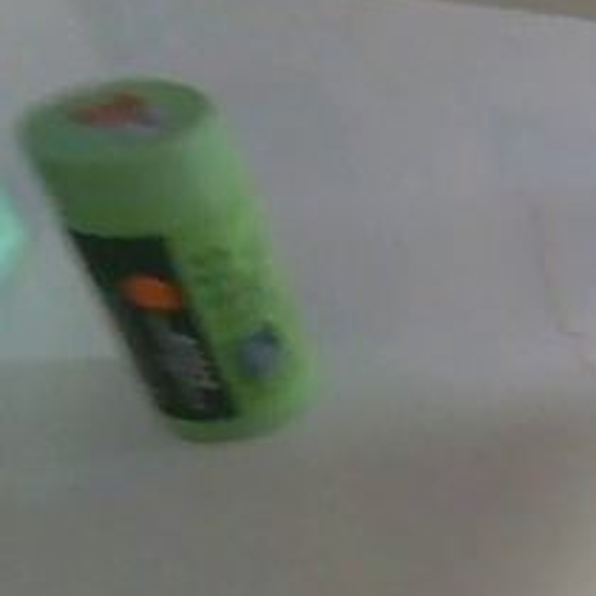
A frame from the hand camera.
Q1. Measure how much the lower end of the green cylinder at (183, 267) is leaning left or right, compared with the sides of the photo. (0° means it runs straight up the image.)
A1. right by 24 degrees

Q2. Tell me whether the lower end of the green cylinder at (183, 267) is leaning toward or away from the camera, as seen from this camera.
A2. away from the camera

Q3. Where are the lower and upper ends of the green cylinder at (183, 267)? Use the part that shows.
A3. (258, 435) and (101, 83)

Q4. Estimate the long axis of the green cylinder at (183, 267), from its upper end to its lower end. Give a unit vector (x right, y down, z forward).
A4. (0.25, 0.81, 0.52)

